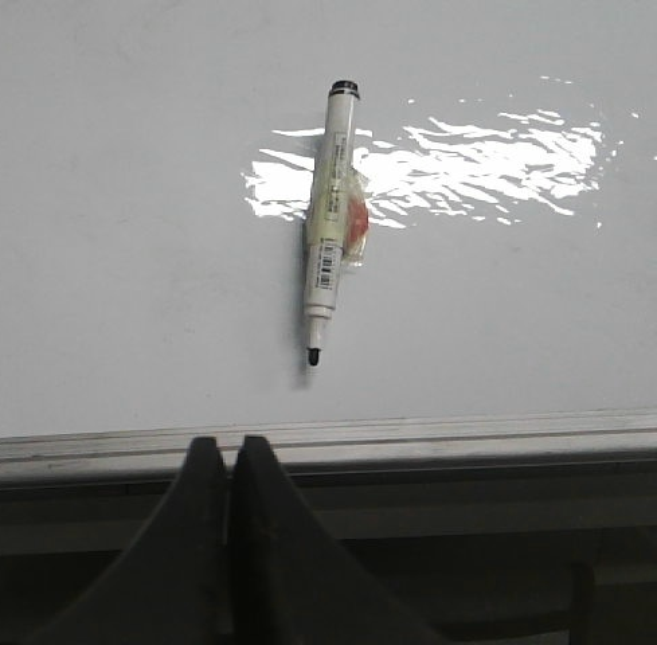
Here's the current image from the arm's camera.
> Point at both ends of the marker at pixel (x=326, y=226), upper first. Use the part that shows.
(x=342, y=80) and (x=312, y=364)
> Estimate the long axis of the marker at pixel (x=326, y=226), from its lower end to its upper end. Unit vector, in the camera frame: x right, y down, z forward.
(0.10, -0.97, 0.22)
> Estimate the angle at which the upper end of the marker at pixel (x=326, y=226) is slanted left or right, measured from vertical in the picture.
6 degrees right
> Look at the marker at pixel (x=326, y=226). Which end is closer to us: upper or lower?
lower
